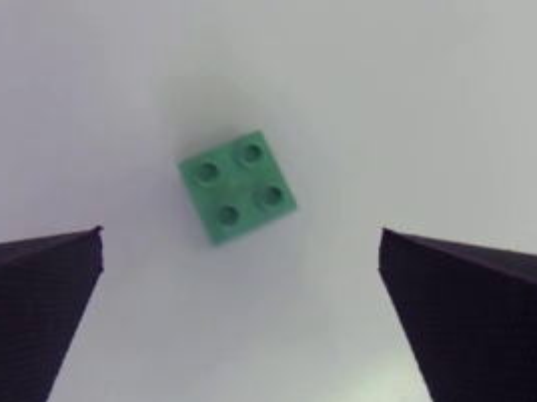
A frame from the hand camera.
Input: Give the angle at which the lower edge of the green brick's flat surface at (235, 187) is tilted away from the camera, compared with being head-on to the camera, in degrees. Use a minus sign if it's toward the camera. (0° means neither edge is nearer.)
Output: -9
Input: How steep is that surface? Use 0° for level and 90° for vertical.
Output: 1°
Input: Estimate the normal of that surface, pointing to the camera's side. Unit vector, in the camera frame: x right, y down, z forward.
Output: (0.14, -0.13, -0.98)
